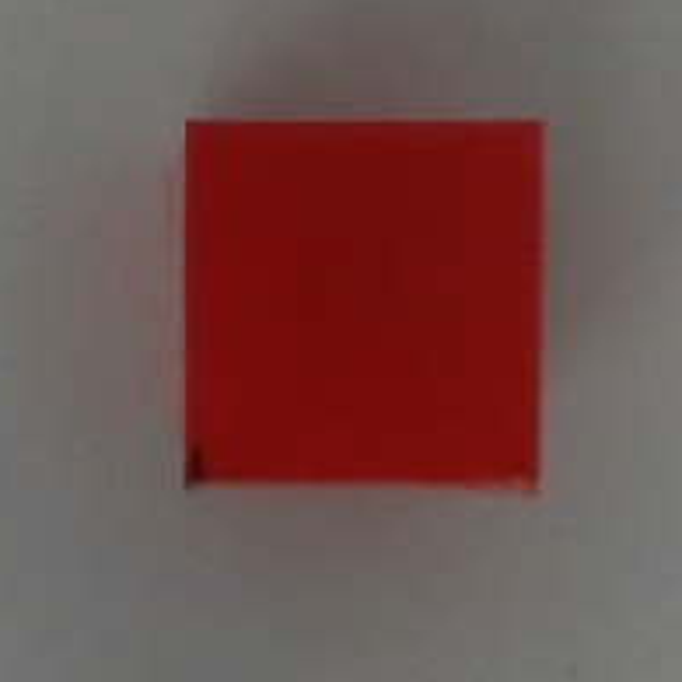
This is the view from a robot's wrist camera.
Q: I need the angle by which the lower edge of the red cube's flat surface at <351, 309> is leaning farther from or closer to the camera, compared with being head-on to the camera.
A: 0°
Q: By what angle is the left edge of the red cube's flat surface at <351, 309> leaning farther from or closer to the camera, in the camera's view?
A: Closer to the camera by 8°
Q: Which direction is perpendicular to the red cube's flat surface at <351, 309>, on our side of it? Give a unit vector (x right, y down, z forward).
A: x=0.13, y=0.02, z=-0.99
